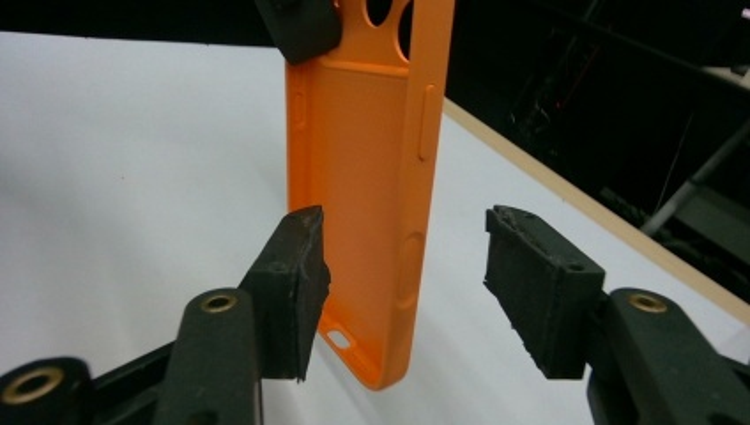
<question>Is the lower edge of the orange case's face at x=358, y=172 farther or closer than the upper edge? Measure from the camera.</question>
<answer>farther</answer>
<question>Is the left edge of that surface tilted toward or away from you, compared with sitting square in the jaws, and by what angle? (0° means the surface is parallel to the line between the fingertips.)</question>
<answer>50 deg away</answer>
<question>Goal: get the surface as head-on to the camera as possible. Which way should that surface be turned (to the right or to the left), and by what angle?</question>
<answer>turn it 53 deg right</answer>
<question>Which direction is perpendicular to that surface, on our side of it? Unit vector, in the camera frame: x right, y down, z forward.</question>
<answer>[-0.76, 0.18, -0.62]</answer>
